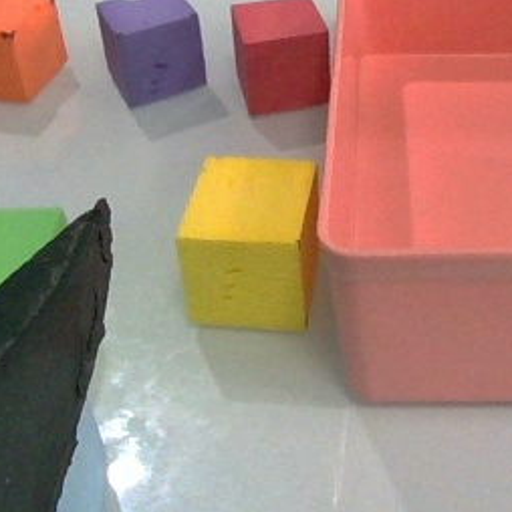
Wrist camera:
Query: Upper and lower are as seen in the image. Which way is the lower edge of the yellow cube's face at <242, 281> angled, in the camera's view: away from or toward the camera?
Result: away
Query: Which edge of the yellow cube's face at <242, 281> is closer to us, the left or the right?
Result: right
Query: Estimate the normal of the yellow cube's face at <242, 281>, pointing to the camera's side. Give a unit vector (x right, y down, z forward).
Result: [-0.16, 0.72, -0.68]
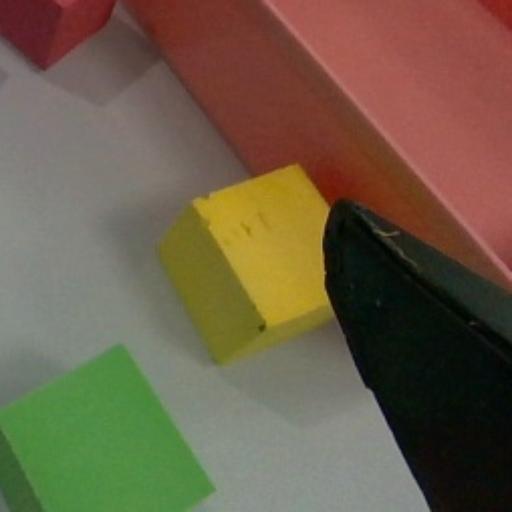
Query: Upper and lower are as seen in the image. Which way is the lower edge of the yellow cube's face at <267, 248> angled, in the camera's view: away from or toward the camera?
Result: toward
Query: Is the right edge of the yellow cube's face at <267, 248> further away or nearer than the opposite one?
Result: further away
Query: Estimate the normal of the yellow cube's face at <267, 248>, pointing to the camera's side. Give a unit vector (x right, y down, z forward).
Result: [0.40, -0.40, -0.83]
